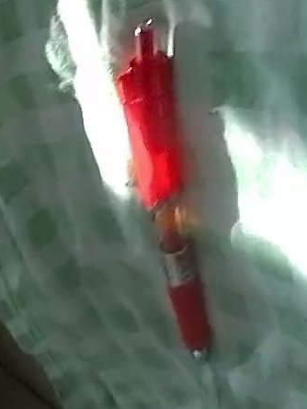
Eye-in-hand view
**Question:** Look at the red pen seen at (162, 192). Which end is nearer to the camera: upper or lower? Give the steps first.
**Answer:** Ends: lower (205, 357); upper (141, 23)
Axis, upper to lower (right, down, forward): x=0.20, y=0.77, z=0.61
Result: the upper end

